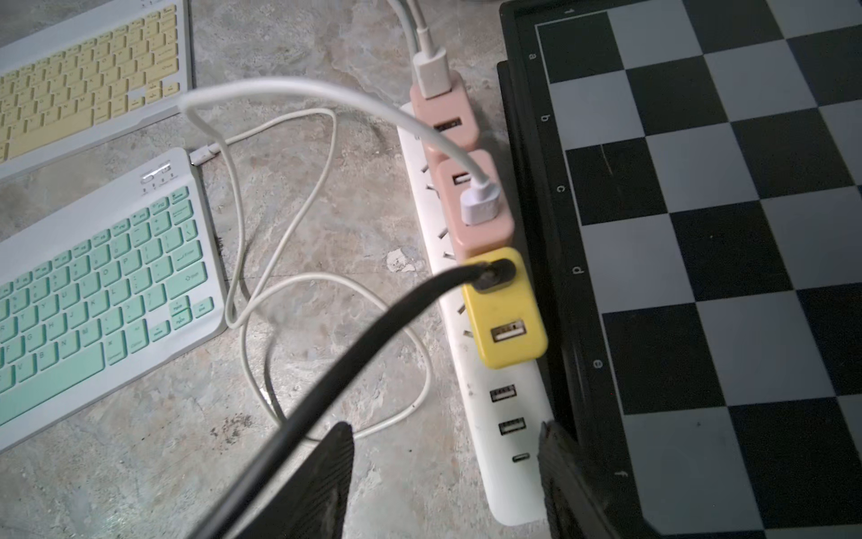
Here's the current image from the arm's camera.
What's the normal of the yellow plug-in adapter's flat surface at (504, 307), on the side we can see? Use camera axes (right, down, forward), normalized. x=-0.12, y=-0.16, z=-0.98
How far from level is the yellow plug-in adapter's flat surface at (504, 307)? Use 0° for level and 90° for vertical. 4°
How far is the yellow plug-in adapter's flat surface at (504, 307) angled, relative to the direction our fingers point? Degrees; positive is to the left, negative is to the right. 7
